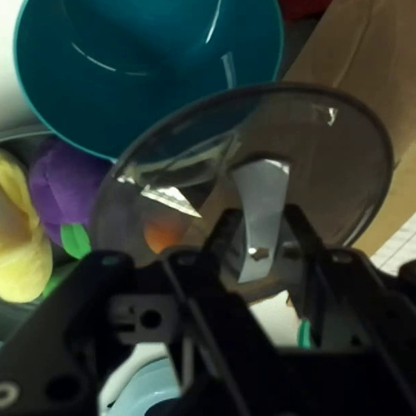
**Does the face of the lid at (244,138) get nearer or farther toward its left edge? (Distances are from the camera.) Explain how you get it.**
Normal (right, down, forward): [0.19, 0.65, -0.73]
Result: nearer

